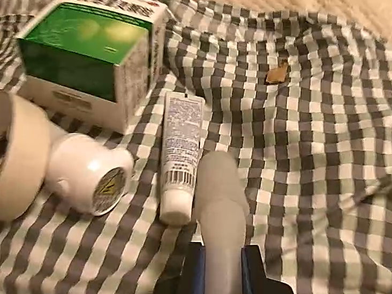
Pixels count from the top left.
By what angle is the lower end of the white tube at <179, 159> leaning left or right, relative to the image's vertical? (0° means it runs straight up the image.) 6 degrees left
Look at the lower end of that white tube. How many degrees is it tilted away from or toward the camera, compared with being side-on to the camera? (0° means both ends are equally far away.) 42 degrees toward
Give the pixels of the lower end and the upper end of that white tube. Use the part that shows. <173, 225> and <187, 93>
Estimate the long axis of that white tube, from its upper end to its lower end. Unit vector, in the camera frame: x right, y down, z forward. (-0.05, 0.73, -0.68)
